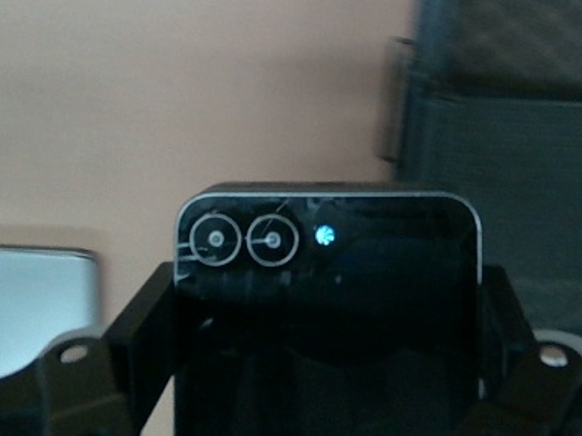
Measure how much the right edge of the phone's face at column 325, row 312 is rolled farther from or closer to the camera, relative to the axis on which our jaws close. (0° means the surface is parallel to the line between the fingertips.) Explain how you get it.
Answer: Normal (right, down, forward): x=-0.11, y=0.24, z=-0.96
Line between the fingertips: x=0.99, y=0.00, z=-0.13
Result: Farther from the camera by 1°.
